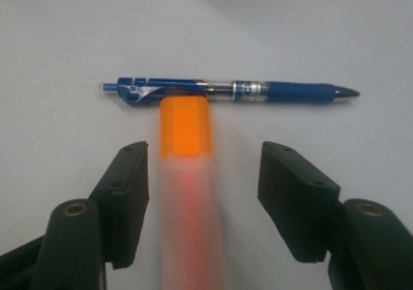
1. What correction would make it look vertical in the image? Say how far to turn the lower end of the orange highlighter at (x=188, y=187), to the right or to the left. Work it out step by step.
Ends: lower (x=192, y=289); upper (x=185, y=96)
Result: turn it left by 2 deg
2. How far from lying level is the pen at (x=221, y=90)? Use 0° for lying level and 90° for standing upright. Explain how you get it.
Ends: left (x=102, y=87); right (x=359, y=94)
Axis, right to left (right, down, forward): x=-0.99, y=-0.03, z=-0.11
Up: x=0.12, y=-0.40, z=-0.91
Result: 0 deg
